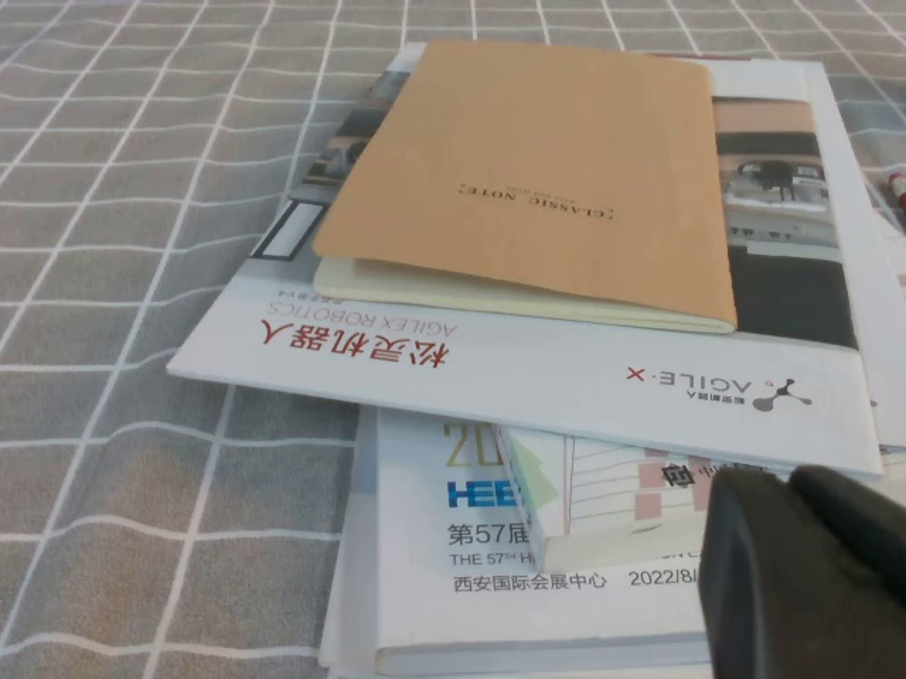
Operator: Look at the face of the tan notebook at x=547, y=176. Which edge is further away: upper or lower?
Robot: the upper edge
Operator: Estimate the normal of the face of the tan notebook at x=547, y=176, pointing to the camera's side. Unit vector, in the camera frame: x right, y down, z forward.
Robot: x=0.06, y=-0.75, z=-0.66
